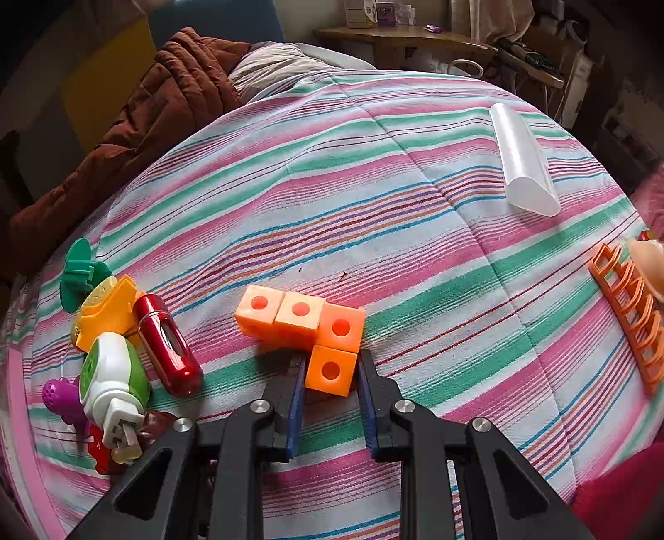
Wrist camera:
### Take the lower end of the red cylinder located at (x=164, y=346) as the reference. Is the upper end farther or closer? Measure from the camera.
farther

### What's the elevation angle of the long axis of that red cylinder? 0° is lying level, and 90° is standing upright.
4 degrees

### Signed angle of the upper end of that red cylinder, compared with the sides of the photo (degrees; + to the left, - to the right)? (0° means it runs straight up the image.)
25

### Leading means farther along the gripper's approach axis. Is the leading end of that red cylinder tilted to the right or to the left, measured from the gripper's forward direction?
to the left

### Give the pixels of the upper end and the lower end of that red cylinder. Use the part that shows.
(x=143, y=295) and (x=190, y=395)

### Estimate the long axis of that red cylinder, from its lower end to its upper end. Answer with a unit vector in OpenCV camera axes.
x=-0.66, y=-0.65, z=0.37

